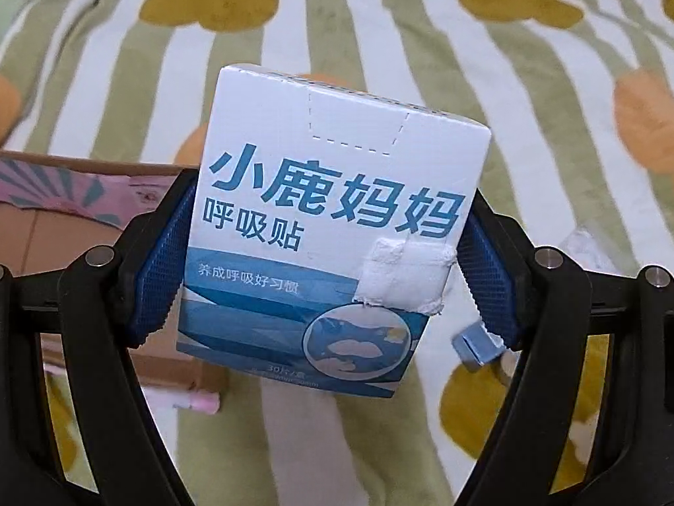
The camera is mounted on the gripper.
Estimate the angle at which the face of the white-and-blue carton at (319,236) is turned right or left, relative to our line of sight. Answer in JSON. {"direction": "left", "degrees": 4}
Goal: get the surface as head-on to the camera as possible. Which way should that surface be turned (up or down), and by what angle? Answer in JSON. {"turn": "up", "degrees": 22}
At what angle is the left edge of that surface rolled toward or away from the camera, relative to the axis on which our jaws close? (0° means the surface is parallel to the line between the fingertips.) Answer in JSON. {"direction": "away", "degrees": 4}
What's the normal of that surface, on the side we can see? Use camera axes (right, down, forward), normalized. (-0.02, 0.41, -0.91)
